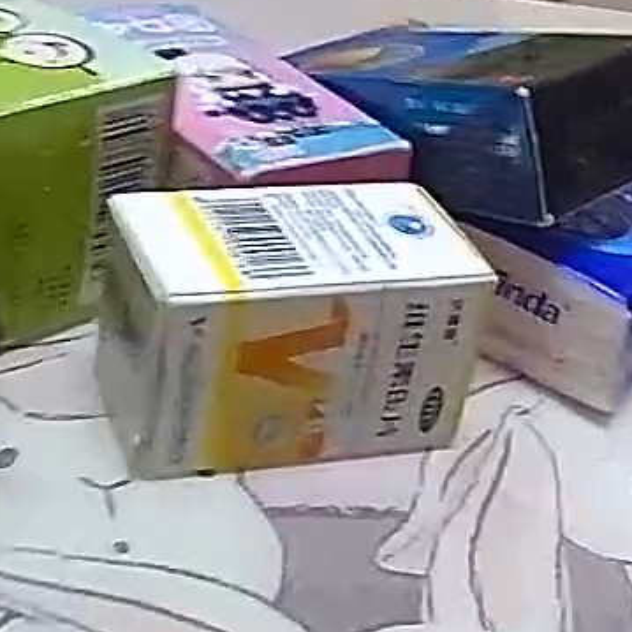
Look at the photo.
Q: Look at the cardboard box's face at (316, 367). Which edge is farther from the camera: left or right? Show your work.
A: Normal (right, down, forward): x=0.38, y=0.57, z=-0.73
Result: The right edge.
